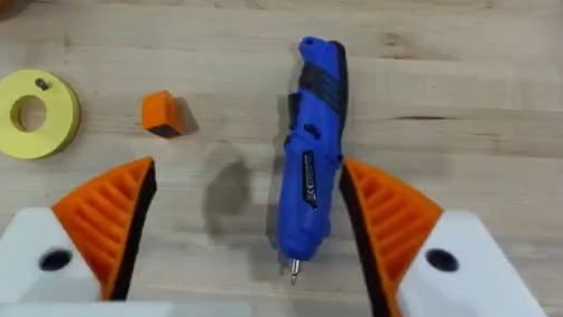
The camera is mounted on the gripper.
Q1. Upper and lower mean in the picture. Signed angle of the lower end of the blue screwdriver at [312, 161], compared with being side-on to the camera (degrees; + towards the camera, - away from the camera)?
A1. 5

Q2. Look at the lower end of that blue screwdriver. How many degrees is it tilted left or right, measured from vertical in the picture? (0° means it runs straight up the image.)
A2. left by 9°

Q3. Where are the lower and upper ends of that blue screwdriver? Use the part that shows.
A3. [292, 283] and [331, 39]

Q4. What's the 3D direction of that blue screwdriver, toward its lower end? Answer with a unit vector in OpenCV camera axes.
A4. [-0.17, 0.98, -0.07]

